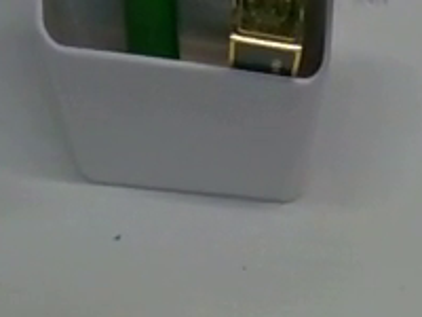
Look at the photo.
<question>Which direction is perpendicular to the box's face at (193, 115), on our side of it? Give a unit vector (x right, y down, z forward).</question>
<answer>(-0.08, 0.81, -0.59)</answer>
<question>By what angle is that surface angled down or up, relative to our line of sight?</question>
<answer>52 degrees down</answer>
